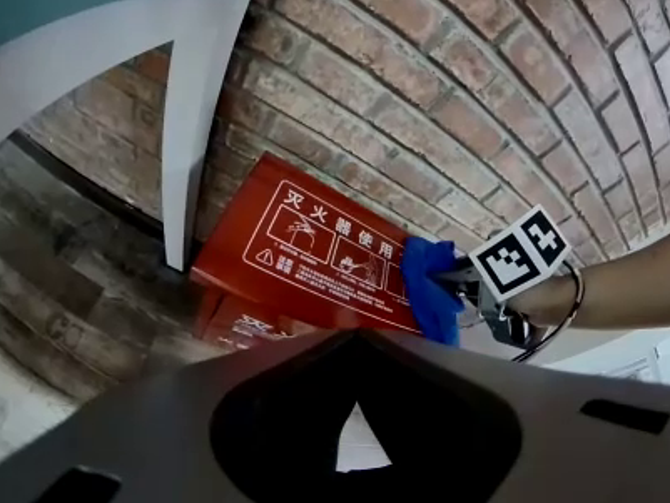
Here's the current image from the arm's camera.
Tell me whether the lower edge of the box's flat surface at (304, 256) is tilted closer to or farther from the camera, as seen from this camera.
Closer to the camera
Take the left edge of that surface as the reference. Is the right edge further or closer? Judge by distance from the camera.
Further
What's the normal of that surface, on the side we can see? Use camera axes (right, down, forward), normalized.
[0.48, -0.33, -0.81]
